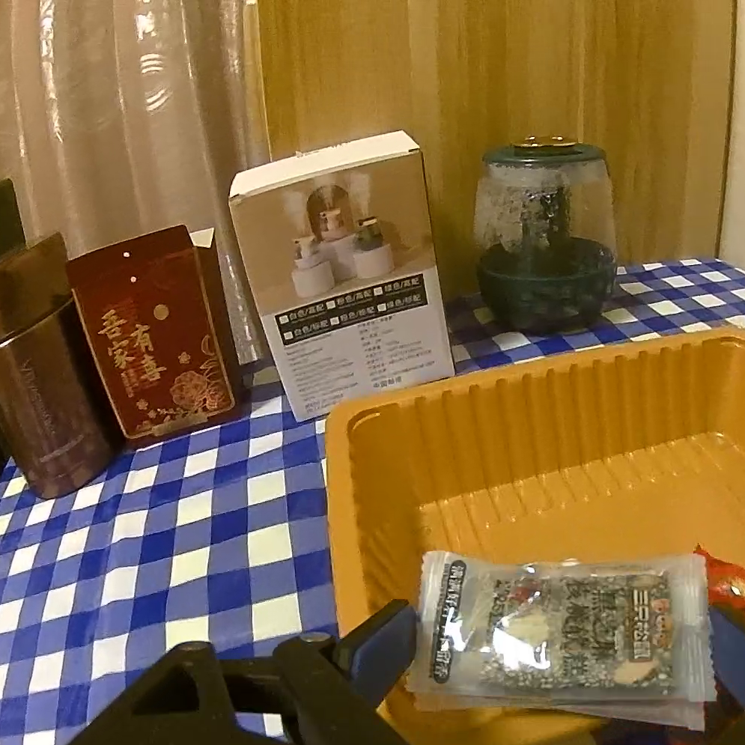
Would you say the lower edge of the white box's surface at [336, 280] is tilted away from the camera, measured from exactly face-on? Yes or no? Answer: Yes
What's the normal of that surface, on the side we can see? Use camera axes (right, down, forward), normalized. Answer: x=0.13, y=0.45, z=-0.88
